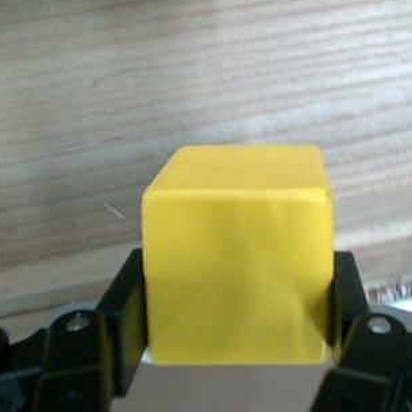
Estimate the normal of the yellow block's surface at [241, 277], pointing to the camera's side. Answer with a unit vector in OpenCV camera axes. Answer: x=-0.16, y=0.33, z=-0.93
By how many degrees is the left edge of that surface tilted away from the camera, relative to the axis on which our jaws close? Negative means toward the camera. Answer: 2
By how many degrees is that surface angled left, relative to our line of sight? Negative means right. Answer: 6
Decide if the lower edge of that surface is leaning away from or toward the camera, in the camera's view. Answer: Away from the camera
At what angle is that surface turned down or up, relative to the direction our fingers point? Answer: 1° down
